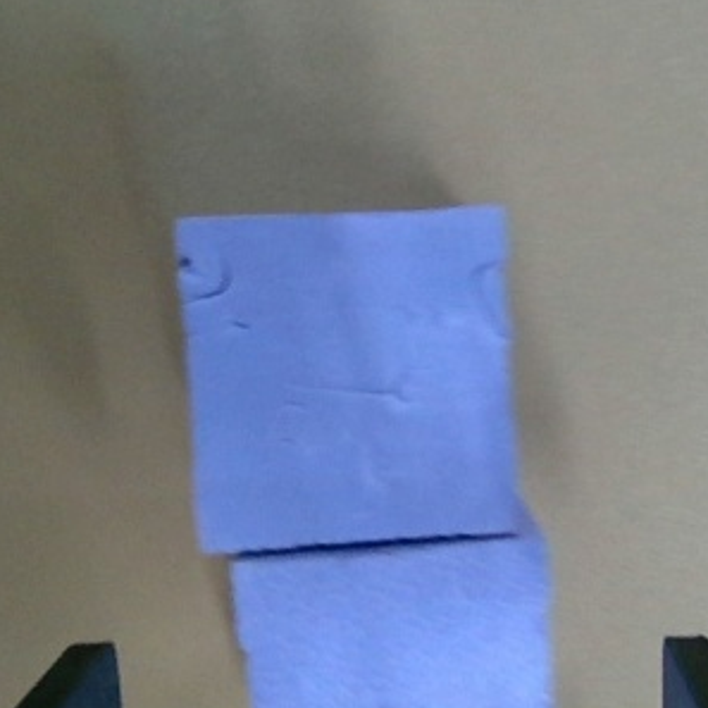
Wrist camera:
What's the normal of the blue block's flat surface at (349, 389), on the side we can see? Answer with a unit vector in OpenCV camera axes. [-0.03, 0.05, -1.00]
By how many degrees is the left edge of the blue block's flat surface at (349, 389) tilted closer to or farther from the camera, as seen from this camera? 2° farther
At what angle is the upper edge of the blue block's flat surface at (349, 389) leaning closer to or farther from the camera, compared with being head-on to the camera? 5° closer
